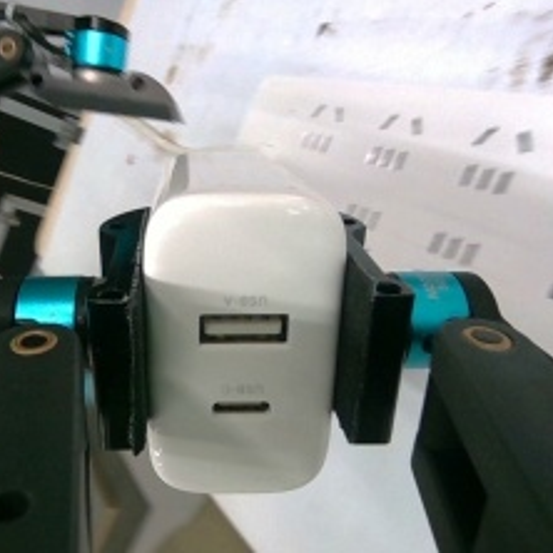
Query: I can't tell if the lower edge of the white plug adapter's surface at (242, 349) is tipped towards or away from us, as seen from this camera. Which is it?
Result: away
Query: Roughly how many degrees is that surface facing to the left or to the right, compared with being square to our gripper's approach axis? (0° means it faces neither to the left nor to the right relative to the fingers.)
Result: 1° left
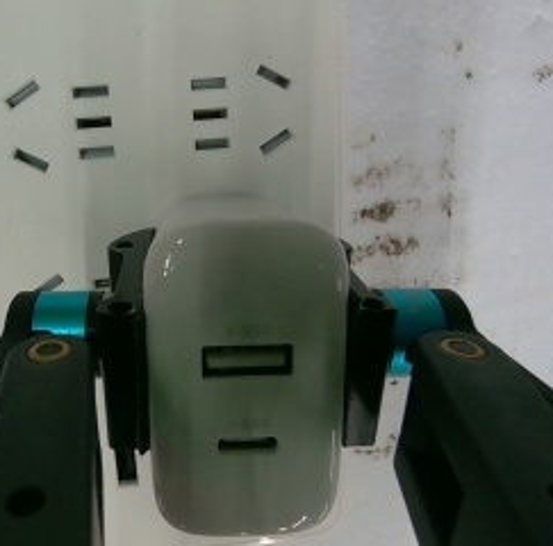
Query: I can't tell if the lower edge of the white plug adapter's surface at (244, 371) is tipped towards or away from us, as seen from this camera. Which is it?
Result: away
